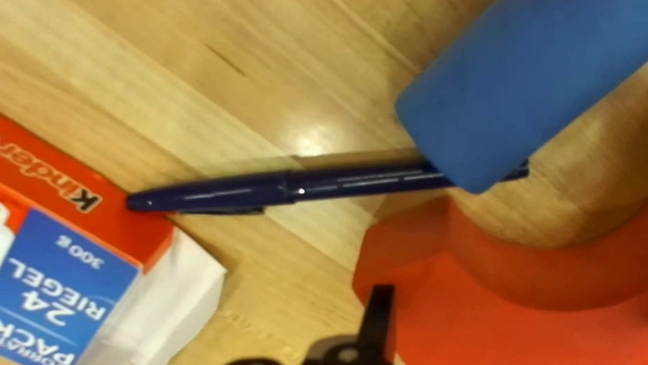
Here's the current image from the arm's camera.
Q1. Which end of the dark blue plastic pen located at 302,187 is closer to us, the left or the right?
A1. Right.

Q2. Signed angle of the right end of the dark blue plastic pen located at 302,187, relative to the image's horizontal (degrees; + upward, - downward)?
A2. 6

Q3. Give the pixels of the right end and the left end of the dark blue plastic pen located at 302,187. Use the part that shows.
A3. 451,171 and 127,205

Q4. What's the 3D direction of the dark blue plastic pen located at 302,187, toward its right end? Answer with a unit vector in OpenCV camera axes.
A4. [0.96, -0.11, -0.27]

